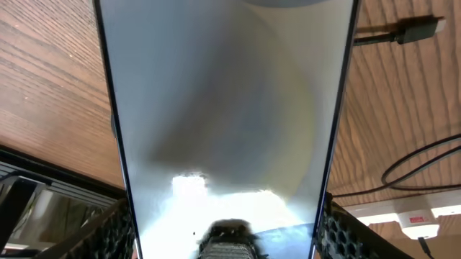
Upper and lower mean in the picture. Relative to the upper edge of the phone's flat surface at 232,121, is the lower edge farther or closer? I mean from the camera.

Farther

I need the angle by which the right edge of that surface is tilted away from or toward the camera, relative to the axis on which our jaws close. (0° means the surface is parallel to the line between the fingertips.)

1° away

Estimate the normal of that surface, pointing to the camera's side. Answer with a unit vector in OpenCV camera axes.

[0.01, 0.42, -0.91]

